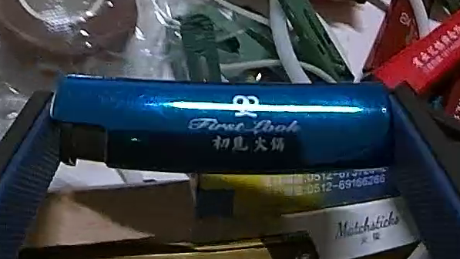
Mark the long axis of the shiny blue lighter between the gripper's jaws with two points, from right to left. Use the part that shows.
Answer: <391, 127> and <51, 116>
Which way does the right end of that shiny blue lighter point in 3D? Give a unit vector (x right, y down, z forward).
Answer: x=1.00, y=0.03, z=0.03
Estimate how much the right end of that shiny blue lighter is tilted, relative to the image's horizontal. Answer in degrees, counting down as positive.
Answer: 2
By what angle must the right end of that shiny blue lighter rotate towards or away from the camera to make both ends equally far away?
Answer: Turn it 1° towards the camera
